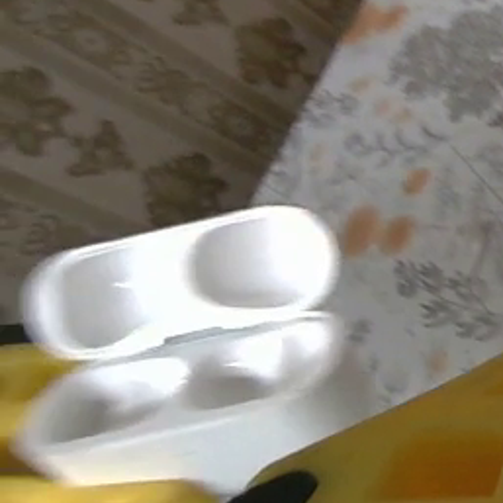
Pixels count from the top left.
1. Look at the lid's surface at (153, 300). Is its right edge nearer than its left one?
yes
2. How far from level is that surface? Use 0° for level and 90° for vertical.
41°
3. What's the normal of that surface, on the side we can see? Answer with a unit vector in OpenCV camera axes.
(-0.47, 0.13, -0.87)
